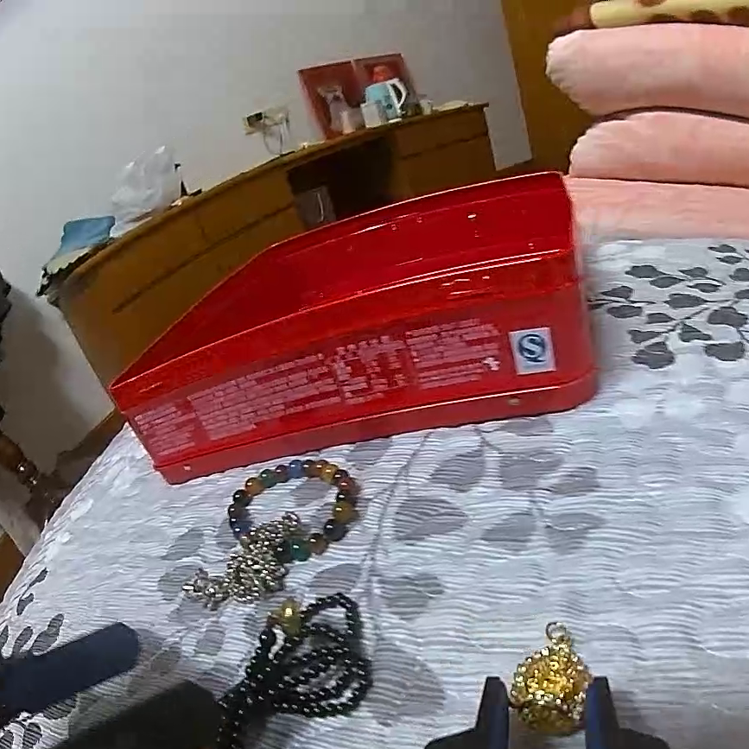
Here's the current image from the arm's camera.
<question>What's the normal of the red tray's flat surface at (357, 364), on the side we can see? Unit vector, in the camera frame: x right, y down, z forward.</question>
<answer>(-0.25, 0.50, -0.83)</answer>
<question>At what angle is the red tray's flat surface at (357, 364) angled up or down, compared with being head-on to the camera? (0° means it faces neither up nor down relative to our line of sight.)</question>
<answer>down by 30 degrees</answer>
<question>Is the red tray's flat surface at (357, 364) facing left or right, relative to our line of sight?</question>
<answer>left</answer>
